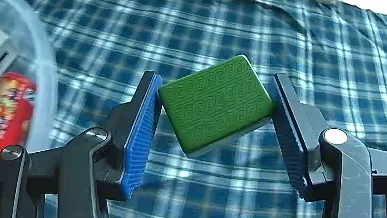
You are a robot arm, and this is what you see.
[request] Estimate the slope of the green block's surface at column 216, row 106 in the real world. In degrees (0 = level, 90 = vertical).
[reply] 10 deg
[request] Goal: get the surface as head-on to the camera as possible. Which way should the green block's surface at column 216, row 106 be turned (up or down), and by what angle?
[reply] turn it down by 20 deg
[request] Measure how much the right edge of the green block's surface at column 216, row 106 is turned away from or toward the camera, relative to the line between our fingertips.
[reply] toward by 1 deg
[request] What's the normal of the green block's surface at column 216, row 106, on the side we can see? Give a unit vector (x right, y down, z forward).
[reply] (-0.06, -0.34, -0.94)
